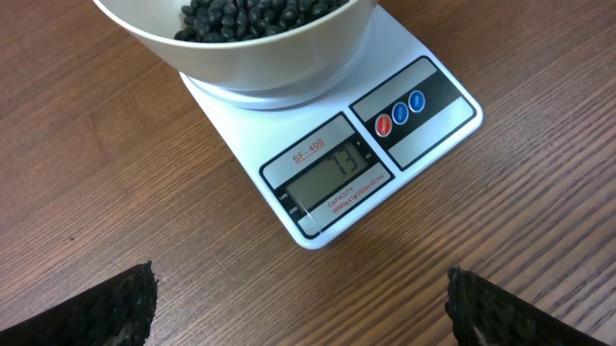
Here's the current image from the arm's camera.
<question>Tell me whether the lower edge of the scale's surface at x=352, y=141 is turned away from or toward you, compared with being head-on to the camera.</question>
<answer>toward me</answer>
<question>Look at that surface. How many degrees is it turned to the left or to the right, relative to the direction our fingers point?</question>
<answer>1° to the left</answer>
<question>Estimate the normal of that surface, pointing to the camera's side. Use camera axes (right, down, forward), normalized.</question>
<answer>[-0.02, -0.23, -0.97]</answer>
